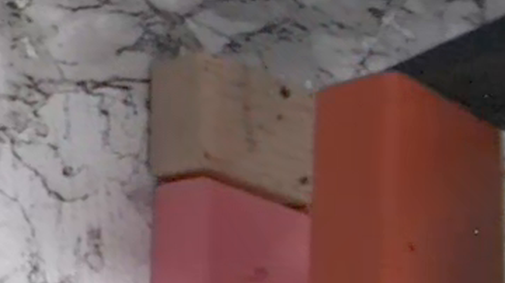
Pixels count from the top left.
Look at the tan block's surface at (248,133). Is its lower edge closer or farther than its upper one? Closer.
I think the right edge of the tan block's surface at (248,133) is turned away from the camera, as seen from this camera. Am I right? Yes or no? Yes.
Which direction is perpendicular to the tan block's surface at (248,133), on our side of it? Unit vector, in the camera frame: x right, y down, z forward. x=0.77, y=-0.23, z=-0.60
